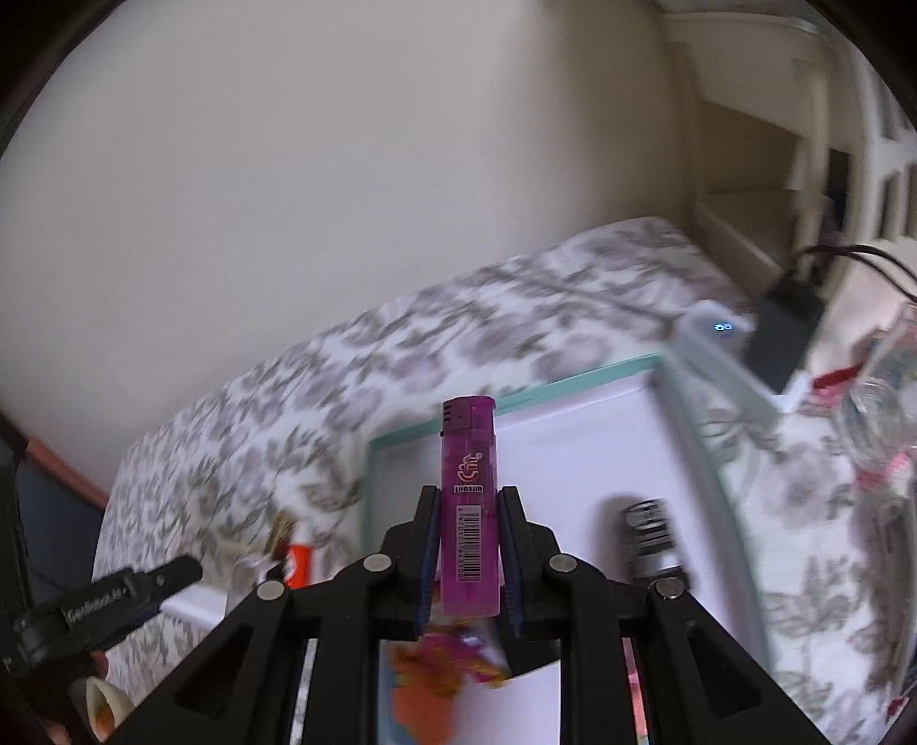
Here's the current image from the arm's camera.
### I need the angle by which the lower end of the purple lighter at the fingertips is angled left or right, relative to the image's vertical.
0°

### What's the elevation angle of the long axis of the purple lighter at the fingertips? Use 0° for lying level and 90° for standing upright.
12°

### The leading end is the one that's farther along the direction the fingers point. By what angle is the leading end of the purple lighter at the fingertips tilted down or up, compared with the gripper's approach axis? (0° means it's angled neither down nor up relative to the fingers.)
52° up

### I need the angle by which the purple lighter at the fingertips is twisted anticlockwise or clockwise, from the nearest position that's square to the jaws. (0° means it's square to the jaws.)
0°

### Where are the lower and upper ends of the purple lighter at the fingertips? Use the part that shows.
column 469, row 618 and column 469, row 396

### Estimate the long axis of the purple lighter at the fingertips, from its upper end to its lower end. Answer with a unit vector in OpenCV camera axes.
(-0.01, 0.88, -0.48)

